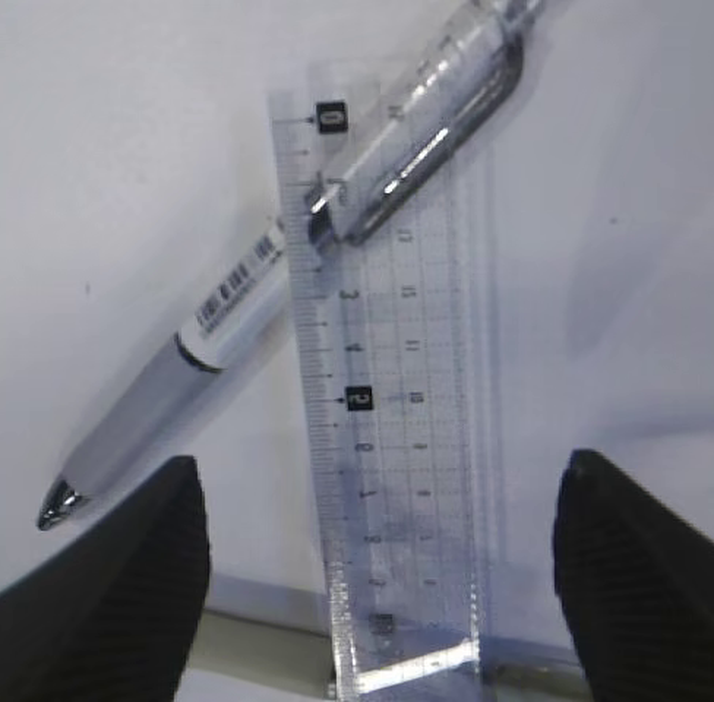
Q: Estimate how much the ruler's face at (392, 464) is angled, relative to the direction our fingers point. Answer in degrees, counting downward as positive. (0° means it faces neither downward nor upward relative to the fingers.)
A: -9
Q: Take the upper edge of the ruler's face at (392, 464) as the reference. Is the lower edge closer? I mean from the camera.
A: nope
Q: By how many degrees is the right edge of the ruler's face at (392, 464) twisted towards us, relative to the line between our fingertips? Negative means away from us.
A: 1
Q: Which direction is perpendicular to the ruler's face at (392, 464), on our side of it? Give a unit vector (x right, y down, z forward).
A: [-0.03, 0.31, -0.95]
